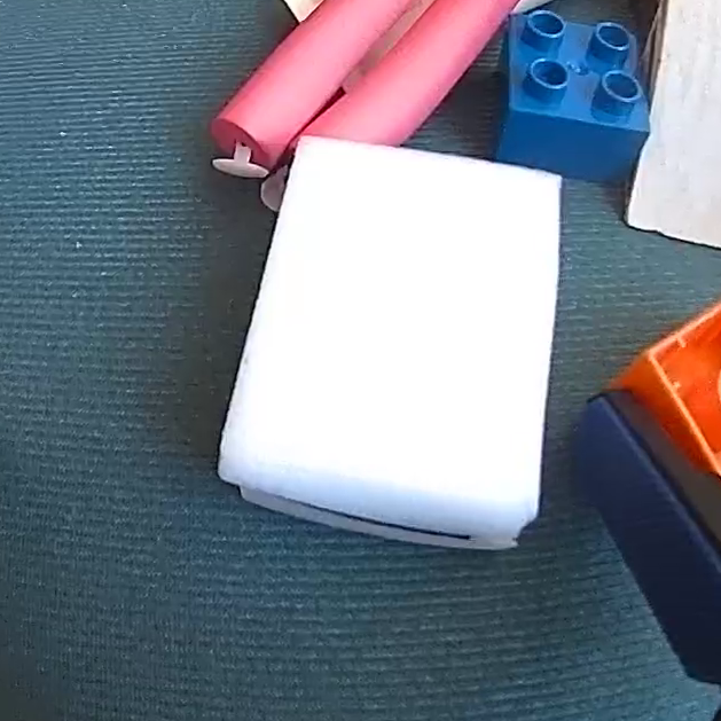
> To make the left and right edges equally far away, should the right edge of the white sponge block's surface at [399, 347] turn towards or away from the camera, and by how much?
Turn it towards the camera by 6 degrees.
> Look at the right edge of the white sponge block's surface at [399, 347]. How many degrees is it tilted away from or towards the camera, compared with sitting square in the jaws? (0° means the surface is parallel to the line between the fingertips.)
Towards the camera by 4 degrees.
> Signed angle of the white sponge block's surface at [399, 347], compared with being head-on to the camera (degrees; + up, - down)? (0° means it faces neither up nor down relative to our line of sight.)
20
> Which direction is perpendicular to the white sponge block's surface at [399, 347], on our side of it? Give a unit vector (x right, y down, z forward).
(0.05, -0.33, -0.94)
